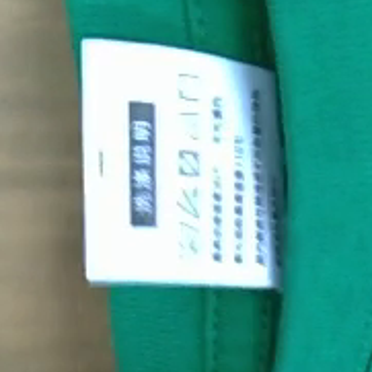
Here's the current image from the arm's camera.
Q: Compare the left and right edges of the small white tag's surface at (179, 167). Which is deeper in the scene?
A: The right edge.
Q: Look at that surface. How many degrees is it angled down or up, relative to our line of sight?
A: 2° up.
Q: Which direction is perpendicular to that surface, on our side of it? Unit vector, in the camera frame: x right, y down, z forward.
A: (0.36, -0.01, -0.93)
